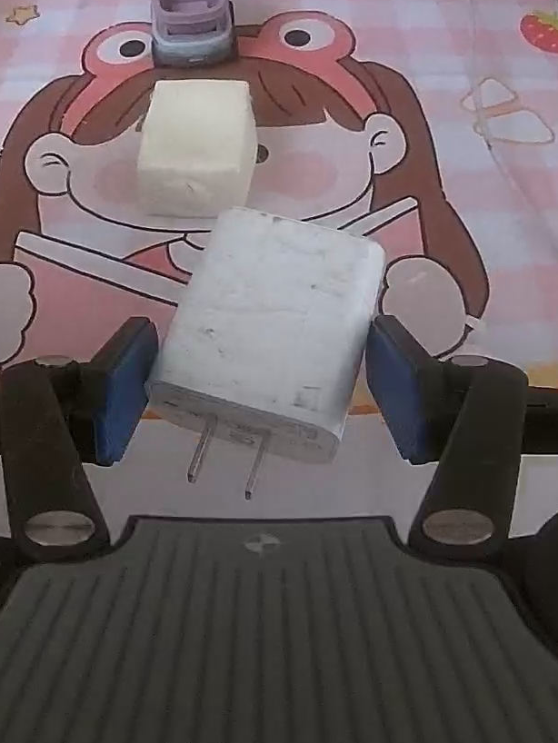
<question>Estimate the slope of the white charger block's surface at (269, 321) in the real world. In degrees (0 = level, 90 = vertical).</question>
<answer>2°</answer>
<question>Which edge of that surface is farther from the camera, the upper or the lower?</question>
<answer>The upper edge</answer>
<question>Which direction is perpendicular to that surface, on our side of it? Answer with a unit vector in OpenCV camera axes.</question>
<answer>(0.04, -0.43, -0.90)</answer>
